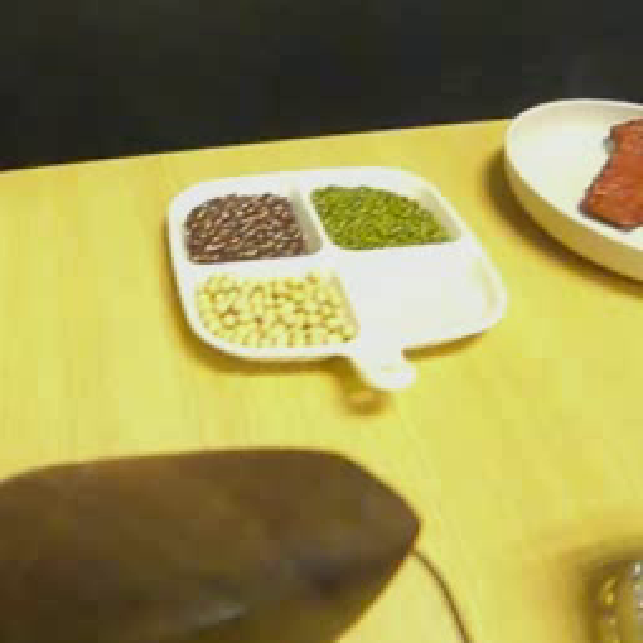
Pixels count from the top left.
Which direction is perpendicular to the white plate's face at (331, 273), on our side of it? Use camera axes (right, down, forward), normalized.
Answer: x=0.09, y=-0.74, z=-0.66
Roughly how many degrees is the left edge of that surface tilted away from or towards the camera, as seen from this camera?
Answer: 8 degrees towards the camera
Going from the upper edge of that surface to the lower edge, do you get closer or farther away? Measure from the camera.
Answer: closer
